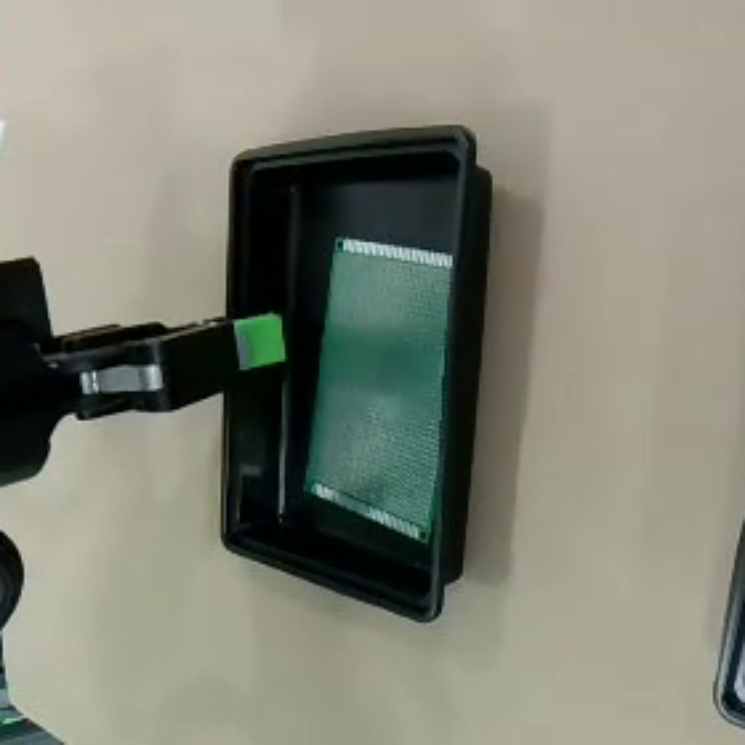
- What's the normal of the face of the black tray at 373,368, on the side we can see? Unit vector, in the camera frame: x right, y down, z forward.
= x=-0.68, y=0.00, z=-0.73
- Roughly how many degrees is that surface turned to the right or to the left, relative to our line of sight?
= to the left by 43 degrees
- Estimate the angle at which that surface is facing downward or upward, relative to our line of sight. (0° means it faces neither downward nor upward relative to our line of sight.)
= 0 degrees
